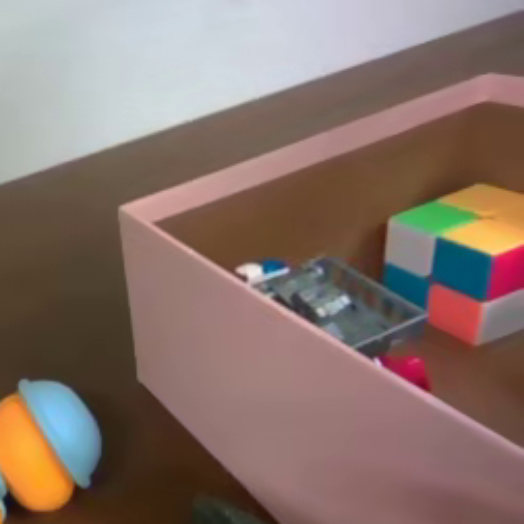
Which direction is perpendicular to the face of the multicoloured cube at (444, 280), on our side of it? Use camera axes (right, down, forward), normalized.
(-0.74, 0.35, -0.57)

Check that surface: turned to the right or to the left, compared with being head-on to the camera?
To the left.

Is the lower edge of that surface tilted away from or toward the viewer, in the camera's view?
Away from the viewer.

